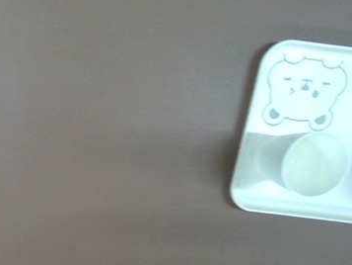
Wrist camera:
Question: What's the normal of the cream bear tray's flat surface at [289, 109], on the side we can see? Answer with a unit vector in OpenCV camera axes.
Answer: (0.34, 0.04, -0.94)

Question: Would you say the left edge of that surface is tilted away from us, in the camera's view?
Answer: No

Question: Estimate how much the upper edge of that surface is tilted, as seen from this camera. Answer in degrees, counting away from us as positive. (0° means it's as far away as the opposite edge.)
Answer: -1

